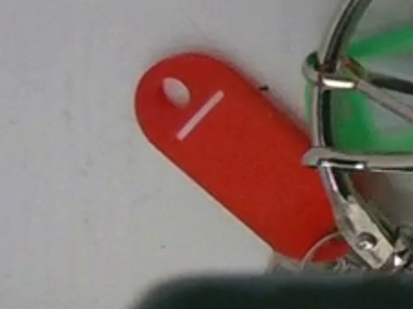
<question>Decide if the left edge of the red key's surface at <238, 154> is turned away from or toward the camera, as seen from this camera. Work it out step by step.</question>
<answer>Normal (right, down, forward): x=-0.52, y=0.35, z=-0.78
Result: Away from the camera.</answer>
